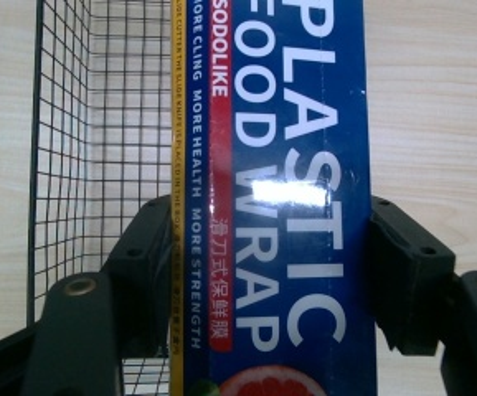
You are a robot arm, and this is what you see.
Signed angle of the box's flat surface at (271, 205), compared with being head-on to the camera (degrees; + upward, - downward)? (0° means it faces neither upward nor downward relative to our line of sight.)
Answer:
7
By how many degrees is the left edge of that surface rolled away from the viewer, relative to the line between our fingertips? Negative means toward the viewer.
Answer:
-8
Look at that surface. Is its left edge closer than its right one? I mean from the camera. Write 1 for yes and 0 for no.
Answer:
1
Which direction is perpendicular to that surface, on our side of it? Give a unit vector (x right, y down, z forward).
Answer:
[0.16, -0.13, -0.98]
